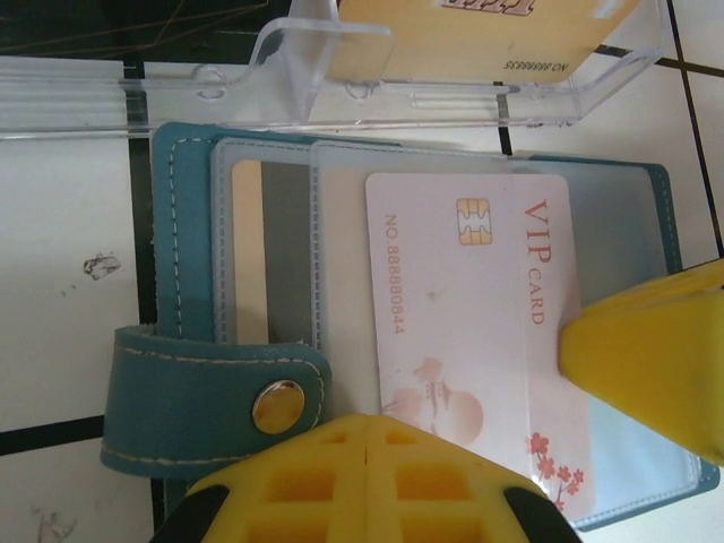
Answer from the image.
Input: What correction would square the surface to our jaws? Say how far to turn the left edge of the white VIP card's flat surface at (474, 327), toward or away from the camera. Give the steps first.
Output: Normal (right, down, forward): (0.35, -0.11, -0.93)
Line between the fingertips: (1.00, 0.00, 0.00)
Result: Turn it away from the camera by 21 deg
